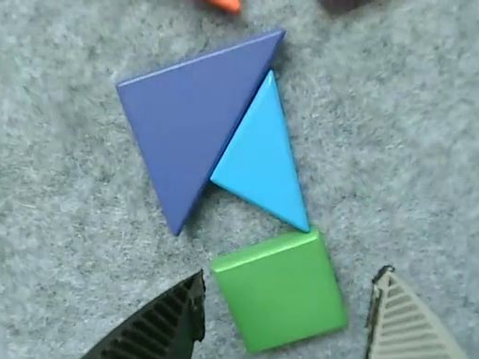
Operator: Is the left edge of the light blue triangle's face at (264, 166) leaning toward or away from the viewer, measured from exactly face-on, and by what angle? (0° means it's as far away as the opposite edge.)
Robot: Toward by 3°
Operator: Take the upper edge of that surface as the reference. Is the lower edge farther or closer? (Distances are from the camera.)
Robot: Farther
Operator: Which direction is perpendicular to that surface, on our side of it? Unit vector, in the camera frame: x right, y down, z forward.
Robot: [0.00, 0.24, -0.97]
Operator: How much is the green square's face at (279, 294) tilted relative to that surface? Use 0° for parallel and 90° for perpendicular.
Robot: 1°
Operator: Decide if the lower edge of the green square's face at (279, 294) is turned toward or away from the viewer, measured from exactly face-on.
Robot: Away
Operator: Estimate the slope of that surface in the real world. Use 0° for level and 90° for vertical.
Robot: 1°
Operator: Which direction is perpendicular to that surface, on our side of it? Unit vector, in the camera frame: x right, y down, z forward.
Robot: [-0.01, 0.26, -0.97]
